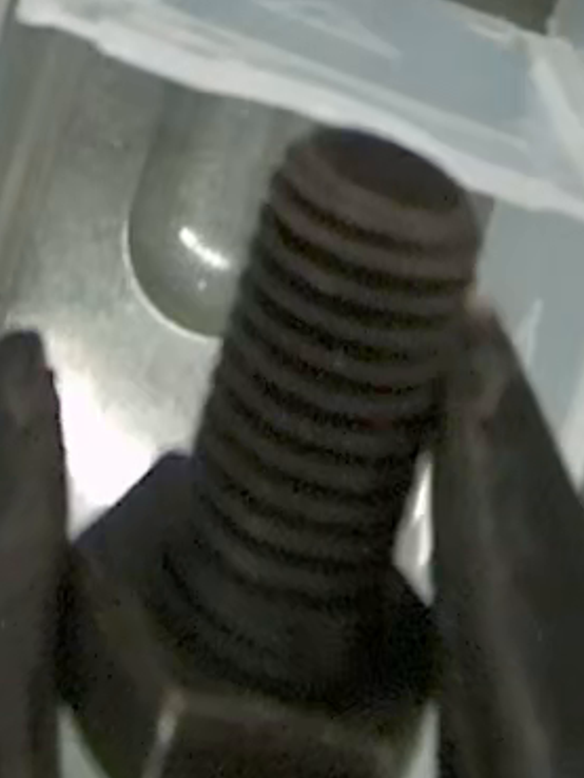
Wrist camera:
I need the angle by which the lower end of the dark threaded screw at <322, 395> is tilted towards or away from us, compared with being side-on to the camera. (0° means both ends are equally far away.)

18 degrees away

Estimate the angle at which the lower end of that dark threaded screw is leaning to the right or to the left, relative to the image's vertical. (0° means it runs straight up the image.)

15 degrees left

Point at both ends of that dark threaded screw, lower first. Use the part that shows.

<245, 686> and <389, 142>

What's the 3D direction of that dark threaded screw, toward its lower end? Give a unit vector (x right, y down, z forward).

x=-0.30, y=0.90, z=0.31

